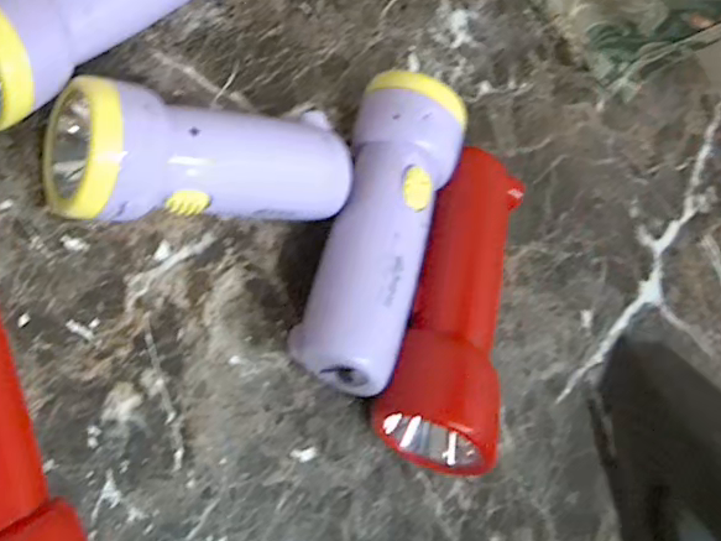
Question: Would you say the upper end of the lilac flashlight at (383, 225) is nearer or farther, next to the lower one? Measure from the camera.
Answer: farther

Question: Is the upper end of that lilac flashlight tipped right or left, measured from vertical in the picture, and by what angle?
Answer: 15 degrees right

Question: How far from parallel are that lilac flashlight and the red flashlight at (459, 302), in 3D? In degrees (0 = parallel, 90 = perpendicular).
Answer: 7 degrees

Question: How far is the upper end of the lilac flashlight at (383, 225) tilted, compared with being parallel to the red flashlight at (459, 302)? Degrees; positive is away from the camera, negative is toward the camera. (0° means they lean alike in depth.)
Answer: -7

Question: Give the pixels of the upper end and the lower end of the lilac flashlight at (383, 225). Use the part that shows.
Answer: (423, 75) and (339, 389)

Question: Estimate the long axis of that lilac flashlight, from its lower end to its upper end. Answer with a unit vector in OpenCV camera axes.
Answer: x=0.30, y=-0.88, z=0.37

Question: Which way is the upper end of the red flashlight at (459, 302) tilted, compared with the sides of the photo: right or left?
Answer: right

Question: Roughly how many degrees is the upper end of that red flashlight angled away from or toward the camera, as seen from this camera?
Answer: 30 degrees away

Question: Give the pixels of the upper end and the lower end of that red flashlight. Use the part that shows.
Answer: (483, 150) and (434, 471)

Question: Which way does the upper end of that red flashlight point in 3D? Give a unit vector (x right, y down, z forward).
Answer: x=0.26, y=-0.84, z=0.48

